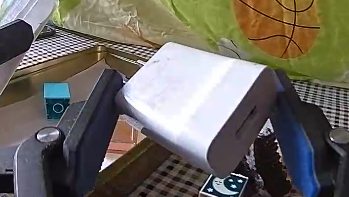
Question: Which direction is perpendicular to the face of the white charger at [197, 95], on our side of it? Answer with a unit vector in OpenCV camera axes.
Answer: x=-0.40, y=-0.61, z=-0.69

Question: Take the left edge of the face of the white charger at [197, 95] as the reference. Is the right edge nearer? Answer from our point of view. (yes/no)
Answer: yes

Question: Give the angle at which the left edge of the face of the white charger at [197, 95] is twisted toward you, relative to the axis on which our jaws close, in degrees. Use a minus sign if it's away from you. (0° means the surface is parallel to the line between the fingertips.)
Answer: -21

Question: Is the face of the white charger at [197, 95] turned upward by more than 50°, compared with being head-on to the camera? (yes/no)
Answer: no

